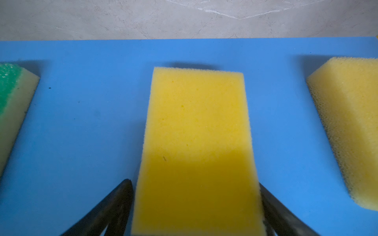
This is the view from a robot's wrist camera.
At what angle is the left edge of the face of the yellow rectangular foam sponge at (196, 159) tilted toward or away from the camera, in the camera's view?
6° toward the camera
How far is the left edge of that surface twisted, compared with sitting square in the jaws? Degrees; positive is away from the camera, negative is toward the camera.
-2
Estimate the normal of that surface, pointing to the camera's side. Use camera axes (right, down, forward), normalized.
x=0.05, y=-0.35, z=-0.93
